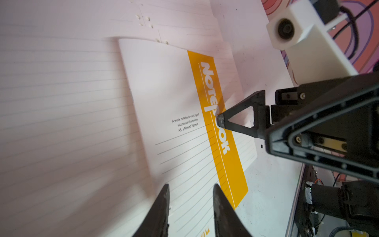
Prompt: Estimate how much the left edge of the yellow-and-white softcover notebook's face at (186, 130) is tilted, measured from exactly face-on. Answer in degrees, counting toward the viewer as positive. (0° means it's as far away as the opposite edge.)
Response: 38

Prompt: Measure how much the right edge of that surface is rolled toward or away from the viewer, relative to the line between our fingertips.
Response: 39 degrees away.

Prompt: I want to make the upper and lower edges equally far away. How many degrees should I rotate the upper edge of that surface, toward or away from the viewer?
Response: Turn it 5 degrees toward the viewer.

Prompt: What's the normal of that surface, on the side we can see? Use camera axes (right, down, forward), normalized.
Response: (0.63, -0.14, -0.77)

